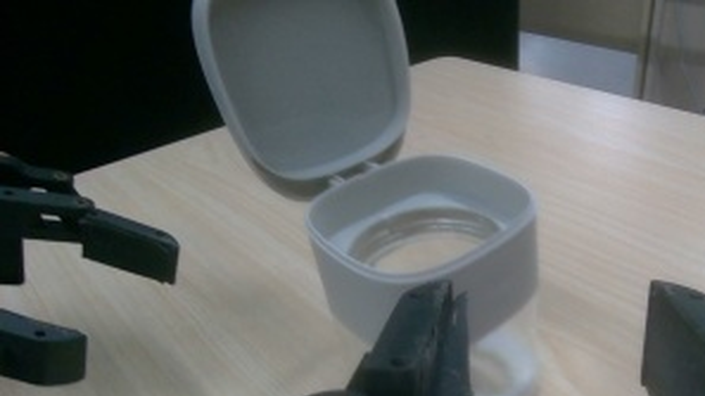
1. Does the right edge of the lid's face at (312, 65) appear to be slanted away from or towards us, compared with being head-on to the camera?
Away
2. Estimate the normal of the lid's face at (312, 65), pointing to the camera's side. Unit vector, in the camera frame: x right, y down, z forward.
x=0.56, y=0.27, z=-0.78
